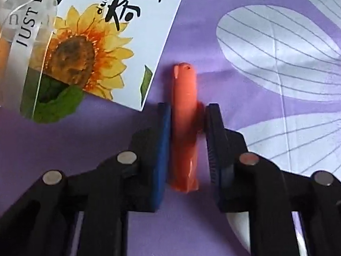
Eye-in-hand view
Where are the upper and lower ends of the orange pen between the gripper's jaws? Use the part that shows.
x=186, y=63 and x=184, y=192
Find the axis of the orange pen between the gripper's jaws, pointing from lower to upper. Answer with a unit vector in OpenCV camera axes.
(0.03, -0.99, 0.12)
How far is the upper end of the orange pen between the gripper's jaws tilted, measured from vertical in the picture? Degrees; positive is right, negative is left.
1
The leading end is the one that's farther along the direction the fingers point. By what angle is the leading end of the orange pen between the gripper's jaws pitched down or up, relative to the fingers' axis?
50 deg up
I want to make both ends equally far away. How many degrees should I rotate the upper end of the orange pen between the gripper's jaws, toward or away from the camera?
turn it 7 deg toward the camera
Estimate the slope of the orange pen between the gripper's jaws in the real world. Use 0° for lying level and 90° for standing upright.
2 deg
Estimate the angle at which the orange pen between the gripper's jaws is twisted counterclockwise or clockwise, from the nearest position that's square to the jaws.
1 deg clockwise
